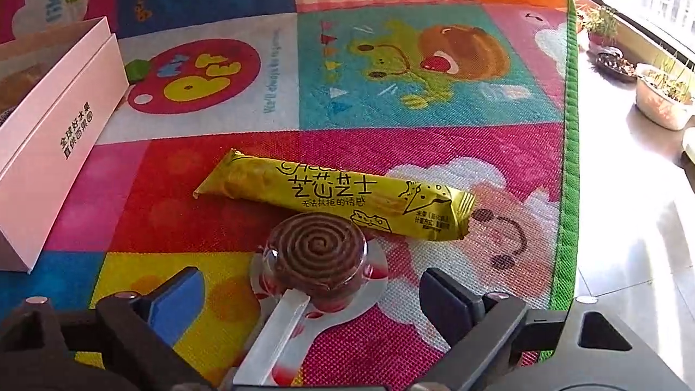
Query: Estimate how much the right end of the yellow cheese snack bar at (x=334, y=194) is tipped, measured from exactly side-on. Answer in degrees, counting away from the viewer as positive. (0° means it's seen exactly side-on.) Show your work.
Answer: Ends: right (x=471, y=220); left (x=198, y=166)
Axis, left to right (right, down, forward): (0.97, 0.19, -0.15)
Result: -12
